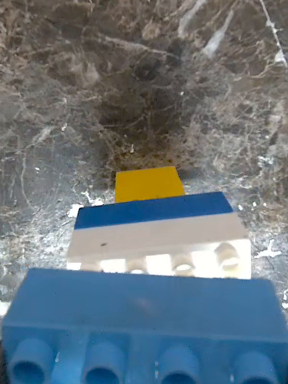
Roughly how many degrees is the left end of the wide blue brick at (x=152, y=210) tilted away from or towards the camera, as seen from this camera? 1 degree towards the camera
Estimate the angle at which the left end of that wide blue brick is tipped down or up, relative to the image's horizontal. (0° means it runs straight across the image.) 7 degrees down
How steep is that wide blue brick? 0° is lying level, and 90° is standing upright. 1 degree
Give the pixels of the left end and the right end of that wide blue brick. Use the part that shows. (x=74, y=220) and (x=231, y=200)
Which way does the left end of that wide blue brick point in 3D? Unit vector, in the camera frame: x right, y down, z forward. x=-0.99, y=0.12, z=0.00
